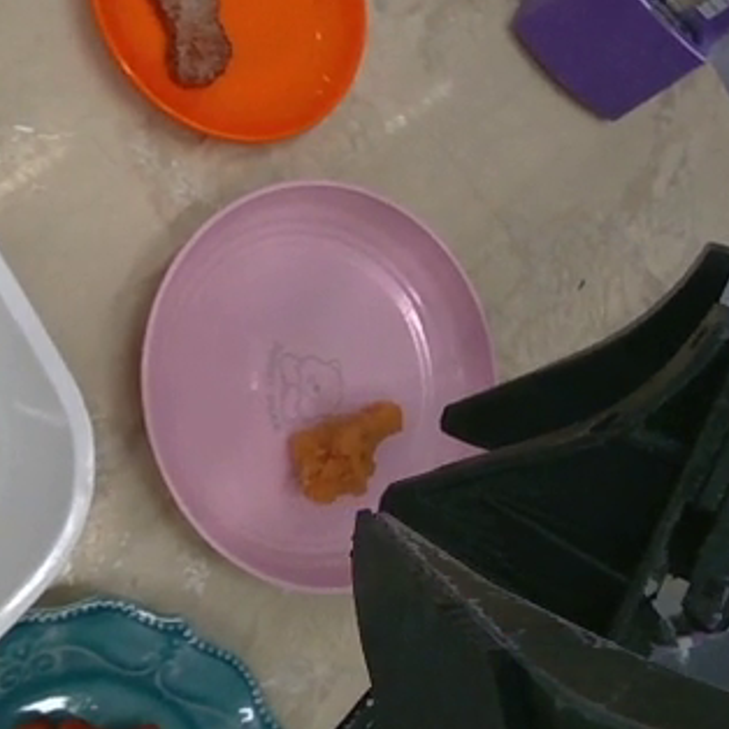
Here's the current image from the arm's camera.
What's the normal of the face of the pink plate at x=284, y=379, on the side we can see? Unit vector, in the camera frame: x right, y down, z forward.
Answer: (0.54, -0.10, -0.84)
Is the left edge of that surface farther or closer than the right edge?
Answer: closer
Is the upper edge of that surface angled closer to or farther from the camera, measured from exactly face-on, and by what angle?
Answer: farther from the camera by 6°
